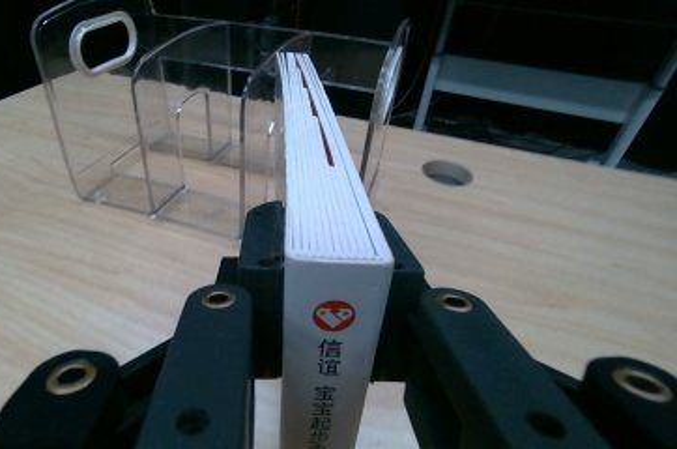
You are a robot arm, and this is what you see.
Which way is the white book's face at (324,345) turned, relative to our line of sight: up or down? Down.
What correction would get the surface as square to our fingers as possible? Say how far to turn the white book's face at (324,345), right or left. 0°.
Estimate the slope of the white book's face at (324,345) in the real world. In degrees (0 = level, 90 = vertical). 80°.
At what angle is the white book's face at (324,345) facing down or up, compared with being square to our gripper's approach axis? 11° down.
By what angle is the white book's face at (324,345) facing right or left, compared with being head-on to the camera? 7° right.
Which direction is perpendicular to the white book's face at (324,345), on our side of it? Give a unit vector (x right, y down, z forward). x=0.12, y=0.48, z=-0.87
